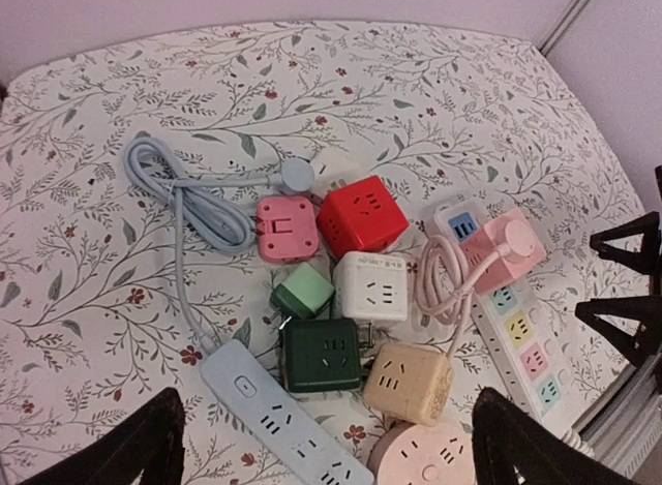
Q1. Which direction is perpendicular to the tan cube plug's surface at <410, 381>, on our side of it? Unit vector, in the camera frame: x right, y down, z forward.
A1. x=-0.46, y=-0.60, z=-0.66

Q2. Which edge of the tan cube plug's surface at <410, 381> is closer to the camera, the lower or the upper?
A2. Lower

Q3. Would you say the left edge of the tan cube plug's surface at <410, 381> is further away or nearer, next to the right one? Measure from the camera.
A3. Further away

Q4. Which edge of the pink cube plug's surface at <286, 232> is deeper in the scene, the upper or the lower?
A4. Upper

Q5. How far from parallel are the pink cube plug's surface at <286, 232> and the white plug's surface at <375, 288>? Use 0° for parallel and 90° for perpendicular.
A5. 1°

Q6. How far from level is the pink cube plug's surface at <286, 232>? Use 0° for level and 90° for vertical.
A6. 1°

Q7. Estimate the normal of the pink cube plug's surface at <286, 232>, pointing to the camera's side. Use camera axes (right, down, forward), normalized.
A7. x=0.21, y=-0.37, z=-0.90

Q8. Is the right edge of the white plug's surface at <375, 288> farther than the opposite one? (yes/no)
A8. Yes

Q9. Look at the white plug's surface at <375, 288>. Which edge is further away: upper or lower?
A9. Upper

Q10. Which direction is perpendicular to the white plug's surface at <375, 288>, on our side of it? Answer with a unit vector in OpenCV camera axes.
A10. x=0.23, y=-0.36, z=-0.91

